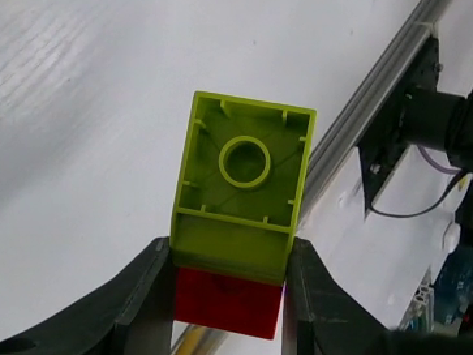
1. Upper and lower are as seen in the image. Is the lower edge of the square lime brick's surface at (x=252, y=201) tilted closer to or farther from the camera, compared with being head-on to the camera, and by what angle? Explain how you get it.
Normal (right, down, forward): [-0.10, -0.09, -0.99]
Result: closer to the camera by 2 degrees
